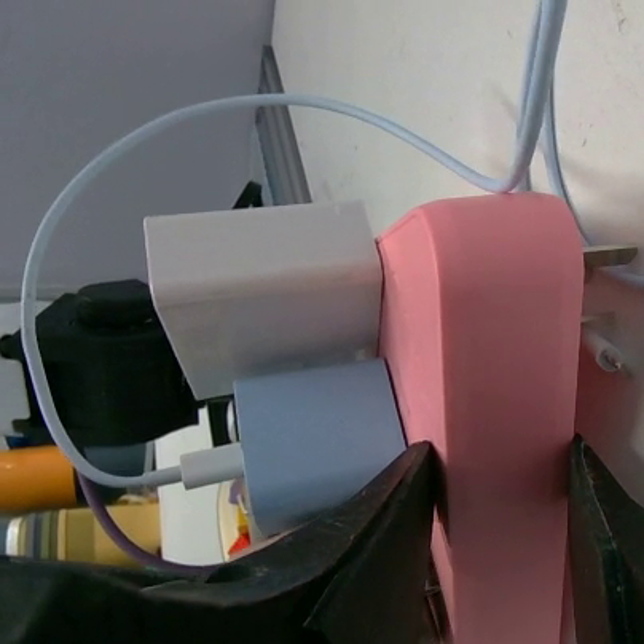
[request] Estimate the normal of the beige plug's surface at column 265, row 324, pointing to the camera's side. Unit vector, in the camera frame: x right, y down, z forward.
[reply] [0.16, 0.76, -0.64]
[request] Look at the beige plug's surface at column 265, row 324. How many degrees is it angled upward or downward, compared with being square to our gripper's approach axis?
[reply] 9 deg downward
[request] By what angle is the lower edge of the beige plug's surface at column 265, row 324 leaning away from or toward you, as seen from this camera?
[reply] 50 deg away from me
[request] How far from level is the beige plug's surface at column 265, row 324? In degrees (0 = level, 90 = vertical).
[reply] 90 deg
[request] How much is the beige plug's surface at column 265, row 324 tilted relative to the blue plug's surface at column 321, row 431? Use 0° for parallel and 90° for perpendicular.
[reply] 84 deg
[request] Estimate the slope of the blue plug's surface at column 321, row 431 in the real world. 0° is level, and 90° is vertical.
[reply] 72 deg
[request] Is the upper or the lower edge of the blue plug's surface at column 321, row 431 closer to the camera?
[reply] the lower edge
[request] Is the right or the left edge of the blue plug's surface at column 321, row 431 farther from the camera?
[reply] the left edge
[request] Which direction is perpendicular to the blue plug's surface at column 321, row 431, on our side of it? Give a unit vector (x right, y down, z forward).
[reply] [-0.16, -0.53, -0.84]
